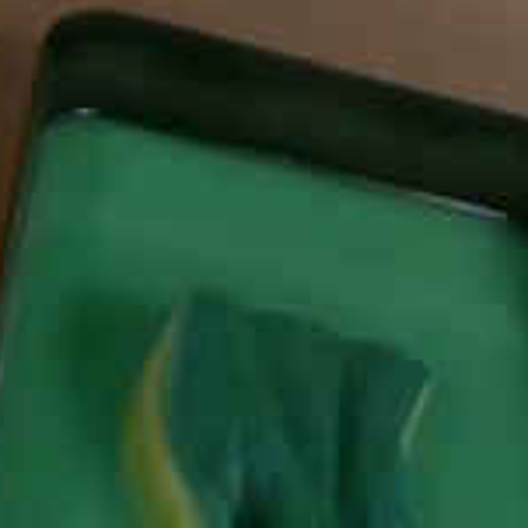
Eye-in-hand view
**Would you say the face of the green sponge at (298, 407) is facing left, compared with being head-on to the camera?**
nope

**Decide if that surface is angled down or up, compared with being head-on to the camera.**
up

